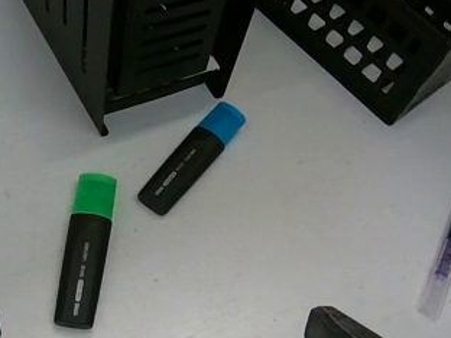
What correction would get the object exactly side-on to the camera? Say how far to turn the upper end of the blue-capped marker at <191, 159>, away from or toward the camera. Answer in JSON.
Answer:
{"turn": "toward", "degrees": 31}
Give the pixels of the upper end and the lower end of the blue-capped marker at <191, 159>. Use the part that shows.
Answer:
<236, 107> and <147, 209>
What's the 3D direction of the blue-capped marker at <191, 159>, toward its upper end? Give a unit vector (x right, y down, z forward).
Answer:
(0.54, -0.65, 0.54)
